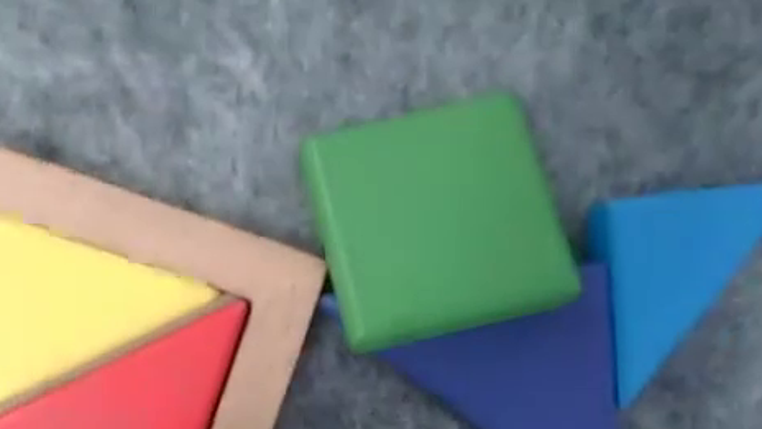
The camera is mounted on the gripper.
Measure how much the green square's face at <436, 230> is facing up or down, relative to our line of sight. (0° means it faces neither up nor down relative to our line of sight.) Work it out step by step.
Normal (right, down, forward): [0.13, -0.38, -0.92]
Result: 21 degrees up
